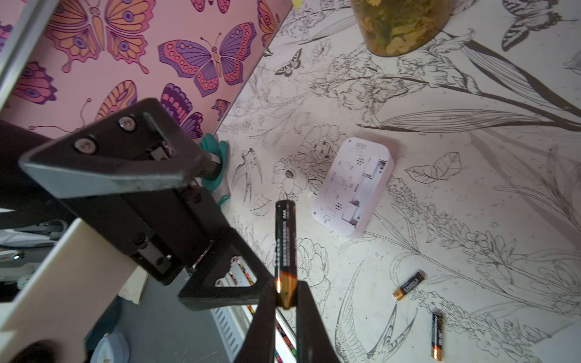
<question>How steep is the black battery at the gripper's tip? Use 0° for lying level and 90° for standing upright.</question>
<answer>4 degrees</answer>
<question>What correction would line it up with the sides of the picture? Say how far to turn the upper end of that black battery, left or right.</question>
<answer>0 degrees</answer>
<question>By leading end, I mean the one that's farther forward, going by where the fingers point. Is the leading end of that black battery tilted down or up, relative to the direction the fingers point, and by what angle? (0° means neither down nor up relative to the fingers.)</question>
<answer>up by 38 degrees</answer>
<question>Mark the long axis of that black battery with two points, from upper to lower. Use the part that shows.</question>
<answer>(x=285, y=200) and (x=285, y=309)</answer>
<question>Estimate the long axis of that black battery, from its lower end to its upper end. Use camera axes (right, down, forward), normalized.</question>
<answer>[-0.01, -0.91, 0.42]</answer>
